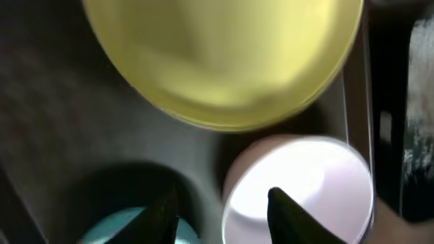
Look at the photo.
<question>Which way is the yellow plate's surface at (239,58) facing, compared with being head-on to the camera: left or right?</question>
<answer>Right.</answer>
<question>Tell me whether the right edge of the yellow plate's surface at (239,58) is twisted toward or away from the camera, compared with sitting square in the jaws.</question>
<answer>Away.</answer>
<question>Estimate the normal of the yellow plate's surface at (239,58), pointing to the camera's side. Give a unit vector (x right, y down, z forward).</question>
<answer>x=0.18, y=0.19, z=-0.97</answer>
